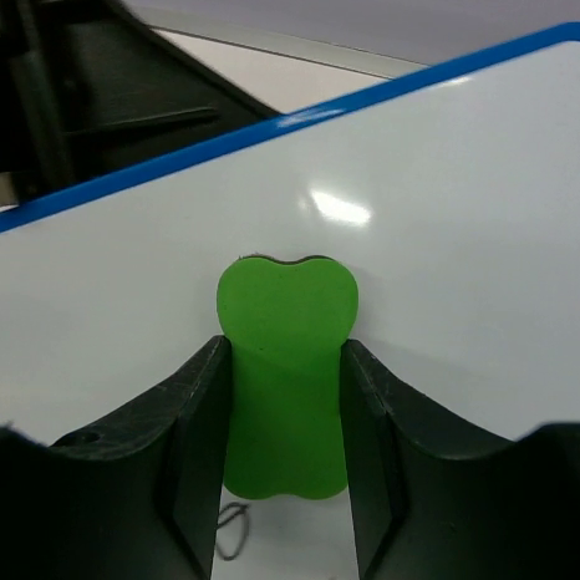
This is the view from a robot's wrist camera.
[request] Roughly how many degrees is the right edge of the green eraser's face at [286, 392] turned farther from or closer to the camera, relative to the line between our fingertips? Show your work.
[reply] Normal (right, down, forward): [-0.02, 0.06, -1.00]
Line between the fingertips: [1.00, 0.00, 0.01]
Result: Closer by 2 degrees.
